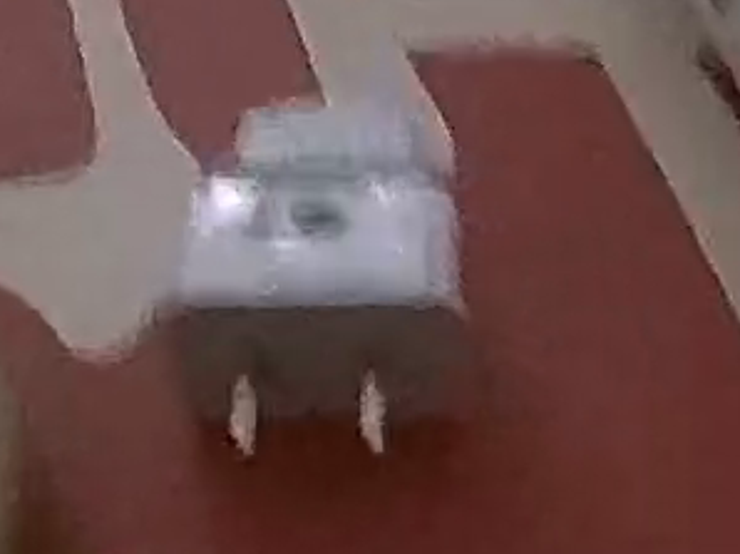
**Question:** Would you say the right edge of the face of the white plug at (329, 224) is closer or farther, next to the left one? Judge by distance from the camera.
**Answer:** Closer.

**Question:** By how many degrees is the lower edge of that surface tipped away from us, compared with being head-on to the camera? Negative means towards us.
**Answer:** -54

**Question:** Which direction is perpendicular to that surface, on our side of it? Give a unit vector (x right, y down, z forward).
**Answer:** (-0.09, -0.78, -0.62)

